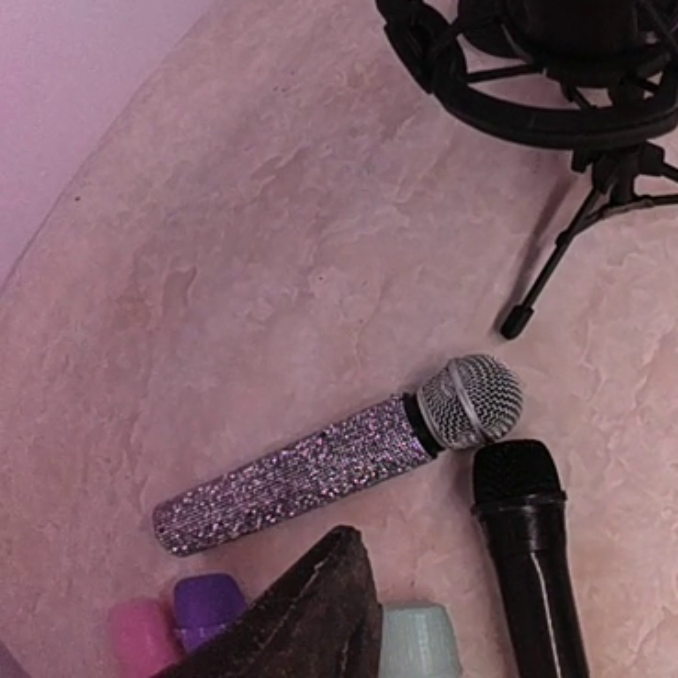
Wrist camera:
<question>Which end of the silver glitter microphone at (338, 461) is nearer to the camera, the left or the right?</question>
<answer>the right end</answer>
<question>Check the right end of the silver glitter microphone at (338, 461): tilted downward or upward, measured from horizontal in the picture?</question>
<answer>upward</answer>
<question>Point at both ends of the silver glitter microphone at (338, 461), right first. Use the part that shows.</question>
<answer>(517, 379) and (157, 537)</answer>
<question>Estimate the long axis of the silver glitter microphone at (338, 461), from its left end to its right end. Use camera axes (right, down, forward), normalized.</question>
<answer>x=0.86, y=-0.42, z=-0.31</answer>
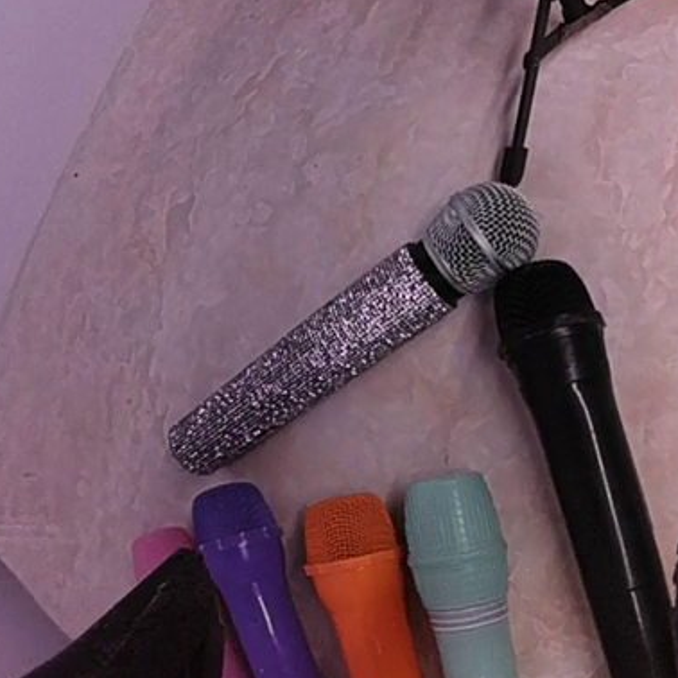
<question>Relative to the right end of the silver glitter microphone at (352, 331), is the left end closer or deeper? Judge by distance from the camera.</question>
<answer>deeper</answer>
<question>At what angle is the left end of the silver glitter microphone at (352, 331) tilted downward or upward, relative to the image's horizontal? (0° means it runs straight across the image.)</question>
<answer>37 deg downward</answer>
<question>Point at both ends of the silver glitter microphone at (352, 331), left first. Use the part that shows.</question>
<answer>(177, 461) and (527, 202)</answer>
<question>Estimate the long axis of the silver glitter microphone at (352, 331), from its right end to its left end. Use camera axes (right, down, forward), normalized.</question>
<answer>x=-0.74, y=0.55, z=0.38</answer>
